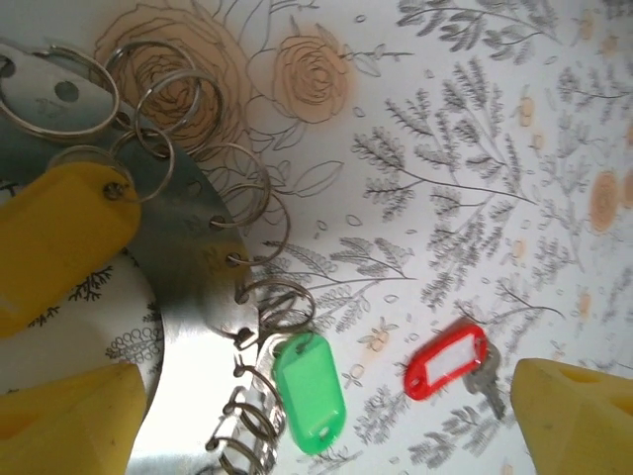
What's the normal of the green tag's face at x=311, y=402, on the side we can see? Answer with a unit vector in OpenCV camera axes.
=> (0.54, 0.17, -0.82)
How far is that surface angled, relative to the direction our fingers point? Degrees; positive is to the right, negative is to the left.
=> 35
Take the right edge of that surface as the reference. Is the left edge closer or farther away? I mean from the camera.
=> closer
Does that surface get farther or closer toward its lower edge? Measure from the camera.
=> farther
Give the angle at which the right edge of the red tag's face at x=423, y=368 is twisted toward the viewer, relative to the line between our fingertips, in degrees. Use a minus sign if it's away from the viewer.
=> -32
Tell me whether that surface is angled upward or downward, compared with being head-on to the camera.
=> down
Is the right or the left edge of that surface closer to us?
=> left
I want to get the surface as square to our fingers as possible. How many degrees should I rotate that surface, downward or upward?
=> turn it down by 13°
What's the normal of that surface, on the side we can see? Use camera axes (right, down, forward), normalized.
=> (0.52, 0.17, -0.84)
